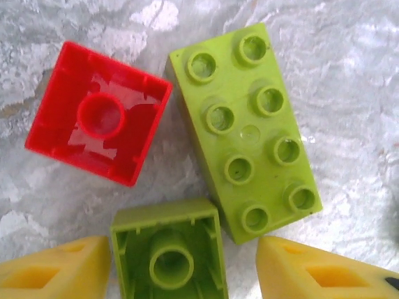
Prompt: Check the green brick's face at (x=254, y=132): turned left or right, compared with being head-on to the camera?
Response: right

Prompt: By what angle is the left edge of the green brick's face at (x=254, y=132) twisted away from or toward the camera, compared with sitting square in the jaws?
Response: 6 degrees toward

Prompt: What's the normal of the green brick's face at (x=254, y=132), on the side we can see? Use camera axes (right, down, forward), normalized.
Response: x=0.16, y=0.07, z=-0.99

